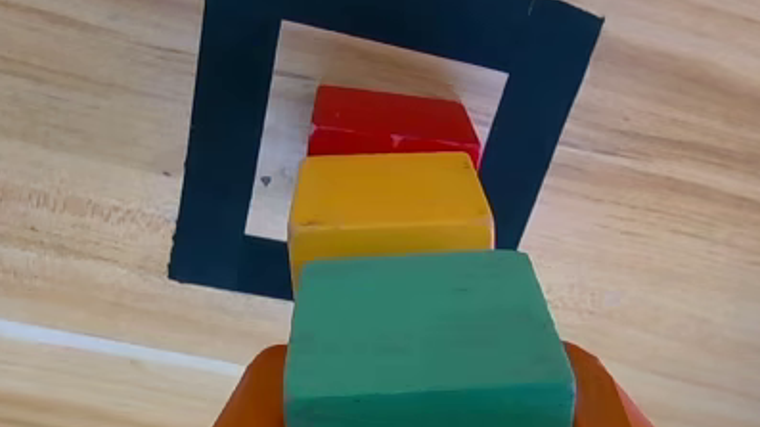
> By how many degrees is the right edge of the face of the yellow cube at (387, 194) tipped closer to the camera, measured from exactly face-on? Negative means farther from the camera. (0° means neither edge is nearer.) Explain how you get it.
Normal (right, down, forward): [-0.01, -0.88, -0.47]
Result: 1
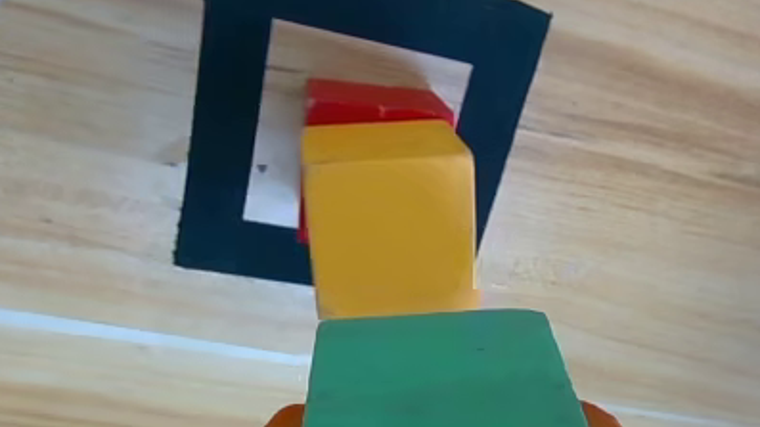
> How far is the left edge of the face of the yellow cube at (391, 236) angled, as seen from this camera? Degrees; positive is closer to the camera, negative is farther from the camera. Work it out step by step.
Normal (right, down, forward): [0.10, 0.28, -0.96]
Result: 7
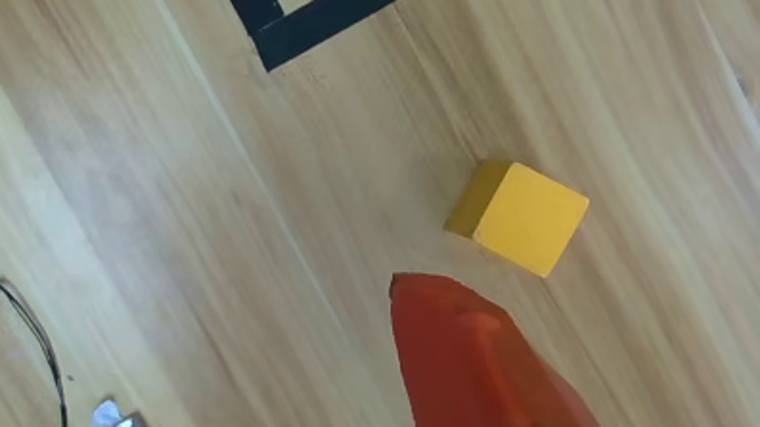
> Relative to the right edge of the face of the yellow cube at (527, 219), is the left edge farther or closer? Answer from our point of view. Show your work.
Normal (right, down, forward): [0.21, 0.08, -0.98]
Result: closer
